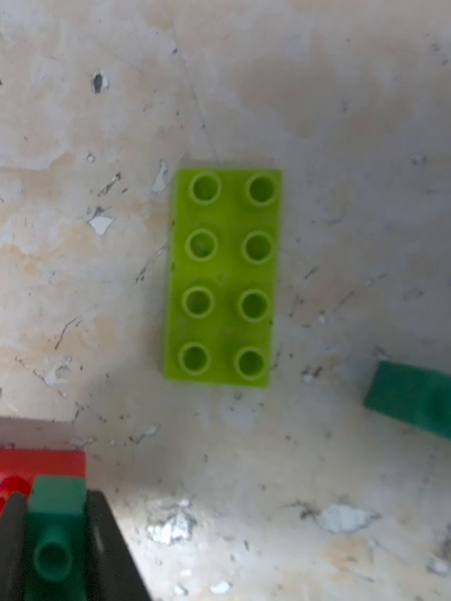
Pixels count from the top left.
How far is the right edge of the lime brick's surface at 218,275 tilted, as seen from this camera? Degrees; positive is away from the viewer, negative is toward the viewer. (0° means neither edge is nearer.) 17
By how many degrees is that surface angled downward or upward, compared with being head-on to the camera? Upward by 4°.
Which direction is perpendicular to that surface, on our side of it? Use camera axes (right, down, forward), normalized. (0.30, -0.01, -0.95)
